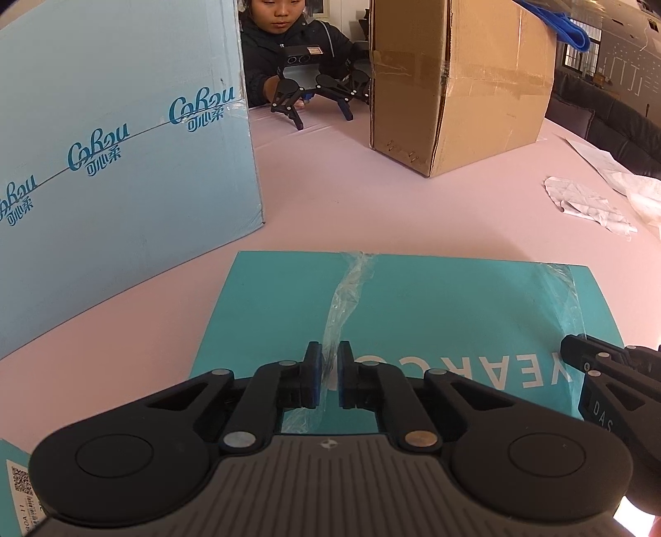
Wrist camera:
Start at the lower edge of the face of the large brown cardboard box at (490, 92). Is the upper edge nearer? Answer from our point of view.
yes
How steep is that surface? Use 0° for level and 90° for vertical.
90°
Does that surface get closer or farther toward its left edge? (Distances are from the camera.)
closer
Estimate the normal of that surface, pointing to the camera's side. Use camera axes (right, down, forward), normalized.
[0.57, 0.58, -0.58]
